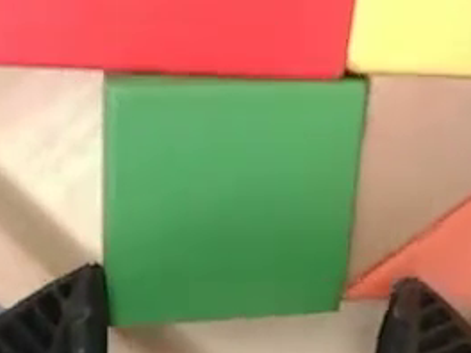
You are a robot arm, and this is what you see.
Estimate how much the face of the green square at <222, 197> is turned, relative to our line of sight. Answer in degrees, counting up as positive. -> -27
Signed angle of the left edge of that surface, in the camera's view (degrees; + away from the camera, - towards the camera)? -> -7
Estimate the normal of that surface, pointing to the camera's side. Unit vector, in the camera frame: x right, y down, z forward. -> x=0.13, y=0.43, z=-0.89
